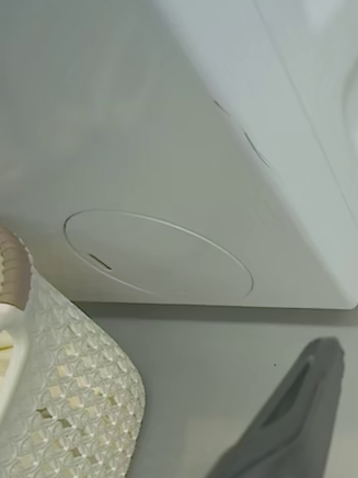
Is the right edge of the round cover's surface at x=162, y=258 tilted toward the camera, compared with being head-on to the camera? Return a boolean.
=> True
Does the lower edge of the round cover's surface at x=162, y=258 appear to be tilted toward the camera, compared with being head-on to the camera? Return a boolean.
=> False
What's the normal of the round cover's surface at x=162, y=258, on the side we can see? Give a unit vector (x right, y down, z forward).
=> x=-0.33, y=0.84, z=-0.44
